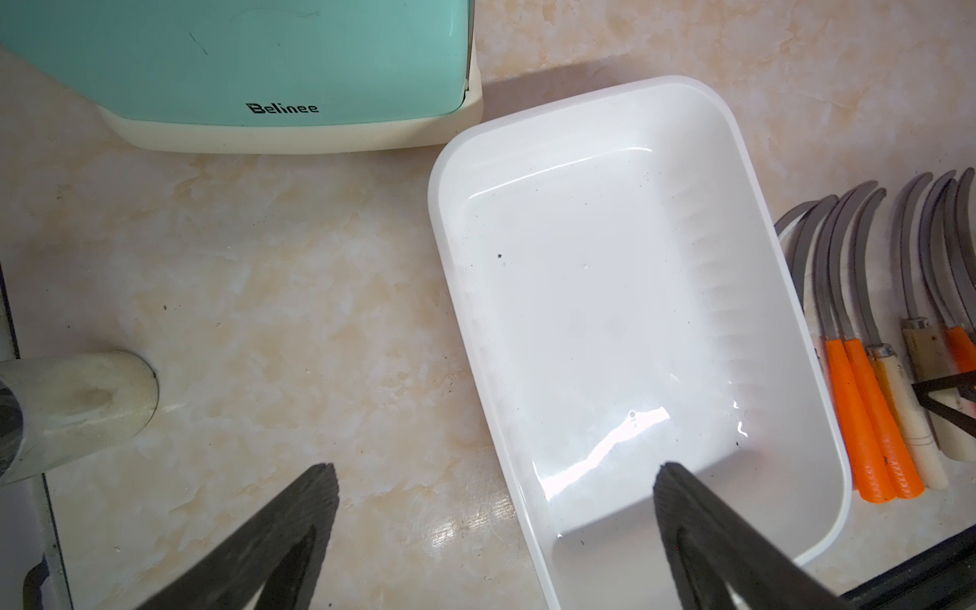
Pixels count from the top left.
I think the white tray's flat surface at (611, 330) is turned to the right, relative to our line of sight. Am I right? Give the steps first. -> Normal (right, down, forward): [0.13, -0.03, -0.99]
Result: yes
